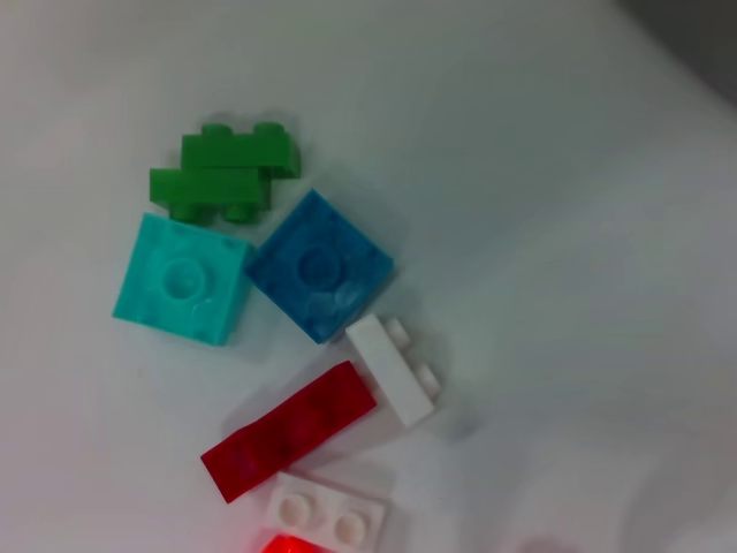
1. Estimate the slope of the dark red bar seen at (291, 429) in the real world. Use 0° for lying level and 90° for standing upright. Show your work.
Ends: right (362, 381); left (215, 481)
Axis, left to right (right, down, forward): [0.83, -0.56, -0.04]
Up: [-0.09, -0.12, -0.99]
Result: 2°
